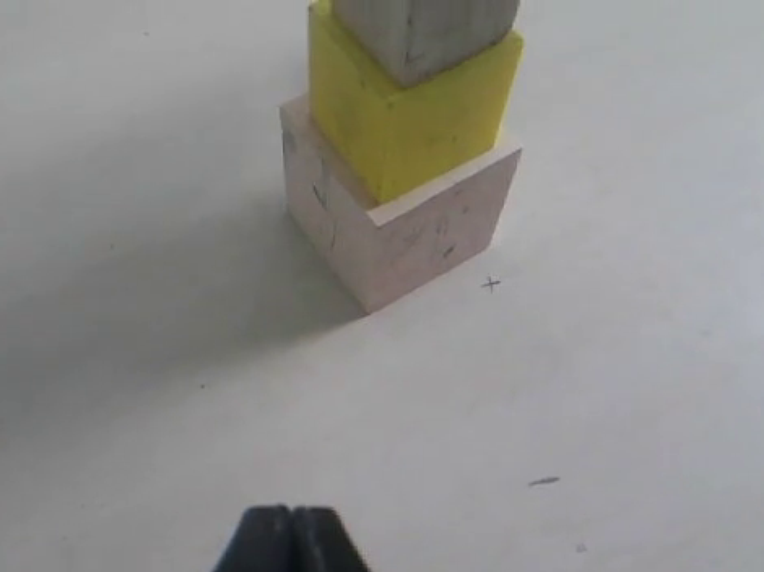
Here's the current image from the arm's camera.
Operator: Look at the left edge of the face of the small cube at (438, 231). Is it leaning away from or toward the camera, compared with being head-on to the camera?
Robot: toward
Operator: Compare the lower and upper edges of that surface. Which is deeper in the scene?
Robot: lower
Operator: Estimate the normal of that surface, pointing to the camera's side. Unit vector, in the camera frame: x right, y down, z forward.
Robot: [0.56, 0.73, -0.40]
